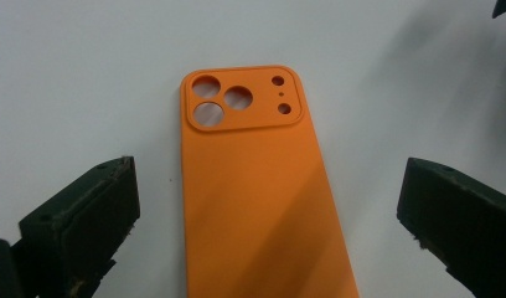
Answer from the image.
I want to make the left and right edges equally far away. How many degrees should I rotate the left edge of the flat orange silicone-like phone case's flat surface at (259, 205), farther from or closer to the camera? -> Turn it 6° farther from the camera.
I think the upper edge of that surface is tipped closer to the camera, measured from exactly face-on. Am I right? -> No.
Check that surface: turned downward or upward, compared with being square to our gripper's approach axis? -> Up.
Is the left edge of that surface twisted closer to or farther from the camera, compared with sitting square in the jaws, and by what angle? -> 2° closer.
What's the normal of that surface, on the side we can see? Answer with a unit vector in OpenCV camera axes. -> [0.07, -0.40, -0.91]
